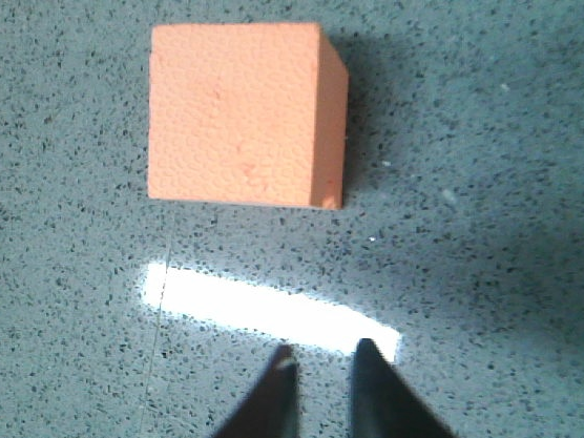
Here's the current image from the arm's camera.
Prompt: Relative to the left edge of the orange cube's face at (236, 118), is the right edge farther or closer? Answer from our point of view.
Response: Closer.

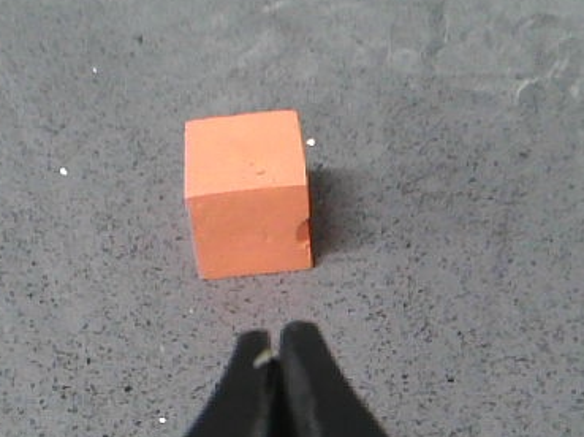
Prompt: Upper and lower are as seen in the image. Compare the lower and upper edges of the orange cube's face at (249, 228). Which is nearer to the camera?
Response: Upper.

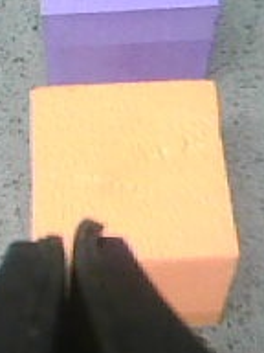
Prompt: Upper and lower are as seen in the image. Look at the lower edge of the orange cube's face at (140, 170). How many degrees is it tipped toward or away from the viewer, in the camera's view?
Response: 25° toward.

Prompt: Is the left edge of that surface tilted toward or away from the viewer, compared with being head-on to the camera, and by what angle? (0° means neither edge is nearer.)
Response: 0°.

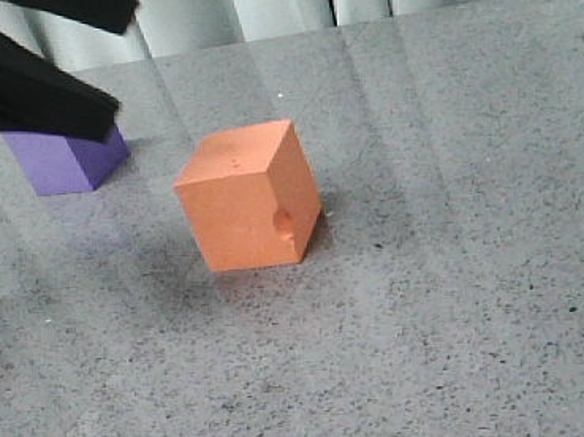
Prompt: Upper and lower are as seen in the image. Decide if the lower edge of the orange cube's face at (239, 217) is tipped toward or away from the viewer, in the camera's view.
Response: Away.

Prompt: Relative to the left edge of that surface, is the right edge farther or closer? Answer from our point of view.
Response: Closer.

